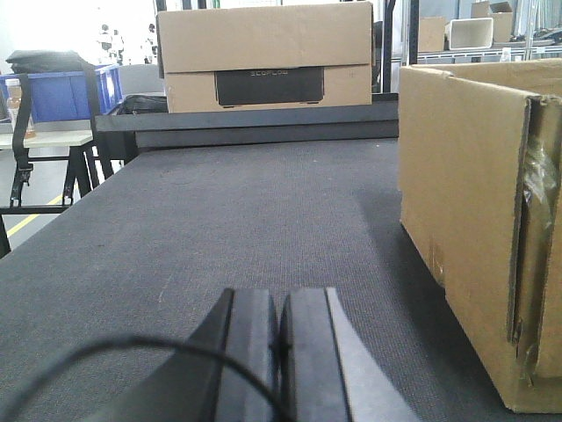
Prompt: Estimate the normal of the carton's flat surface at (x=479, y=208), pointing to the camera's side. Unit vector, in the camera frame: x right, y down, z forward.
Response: [-0.99, 0.09, 0.07]

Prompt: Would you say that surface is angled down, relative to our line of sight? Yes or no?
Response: Yes

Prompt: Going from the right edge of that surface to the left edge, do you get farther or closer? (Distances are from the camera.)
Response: Farther

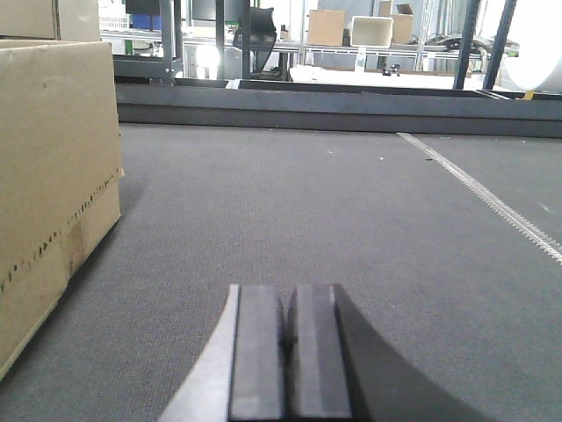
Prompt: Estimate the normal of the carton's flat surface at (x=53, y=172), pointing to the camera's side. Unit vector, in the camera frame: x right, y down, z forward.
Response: [1.00, 0.04, 0.06]

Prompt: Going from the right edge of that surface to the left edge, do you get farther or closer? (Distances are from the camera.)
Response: Closer

